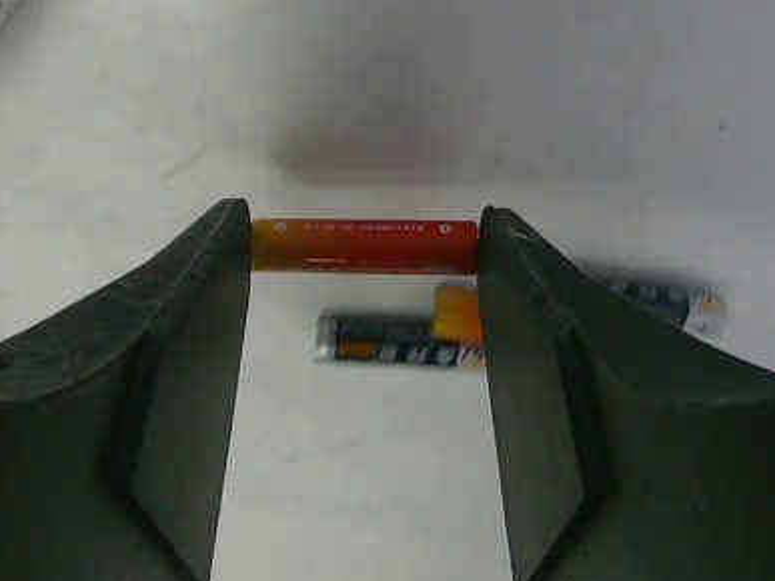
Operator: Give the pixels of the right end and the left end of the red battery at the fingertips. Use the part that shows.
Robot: 477,250 and 252,242
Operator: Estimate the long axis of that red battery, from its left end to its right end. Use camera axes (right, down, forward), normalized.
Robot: (1.00, 0.04, -0.04)
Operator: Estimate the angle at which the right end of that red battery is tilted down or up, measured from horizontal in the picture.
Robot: Down by 2 degrees.
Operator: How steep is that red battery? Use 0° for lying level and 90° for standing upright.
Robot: 2 degrees.
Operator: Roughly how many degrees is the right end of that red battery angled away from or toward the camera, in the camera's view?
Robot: Toward the camera by 4 degrees.
